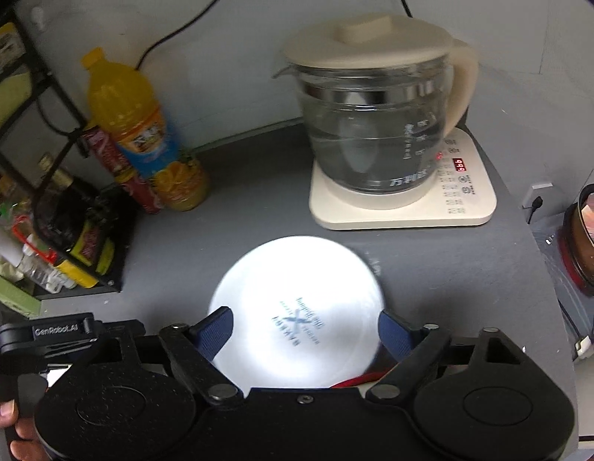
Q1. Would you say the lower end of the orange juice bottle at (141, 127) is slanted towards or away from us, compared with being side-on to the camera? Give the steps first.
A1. Ends: lower (195, 206); upper (94, 48)
Axis, upper to lower (right, down, forward): (0.27, 0.62, 0.74)
Result: Away from us.

